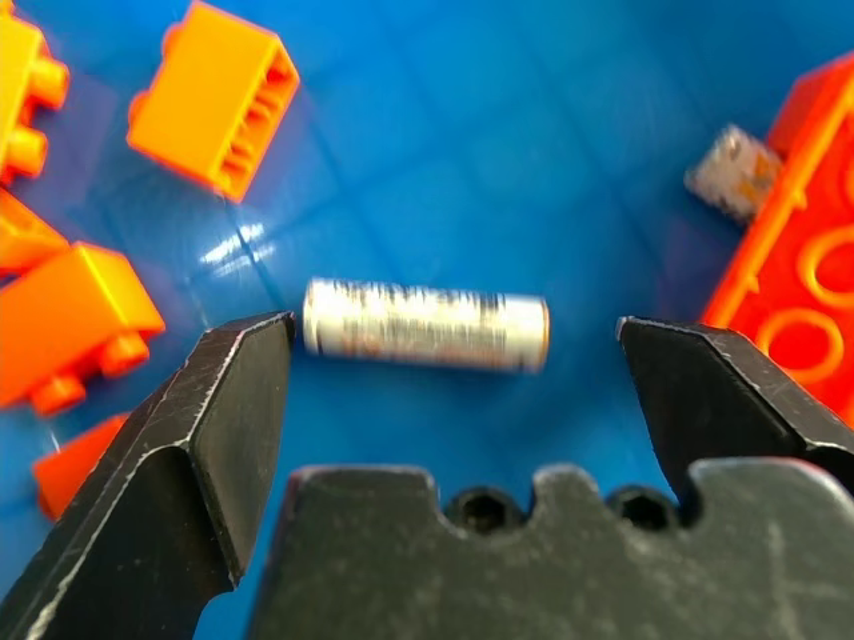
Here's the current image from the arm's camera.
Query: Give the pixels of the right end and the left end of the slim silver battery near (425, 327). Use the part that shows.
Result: (549, 340) and (301, 315)
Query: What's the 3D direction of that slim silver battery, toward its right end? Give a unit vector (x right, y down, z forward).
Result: (0.99, 0.10, -0.05)
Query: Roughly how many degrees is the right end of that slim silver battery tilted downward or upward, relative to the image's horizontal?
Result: Down by 6°
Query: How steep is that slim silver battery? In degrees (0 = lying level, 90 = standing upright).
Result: 3°
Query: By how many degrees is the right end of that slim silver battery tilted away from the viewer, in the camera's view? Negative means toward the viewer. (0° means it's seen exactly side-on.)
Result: -3
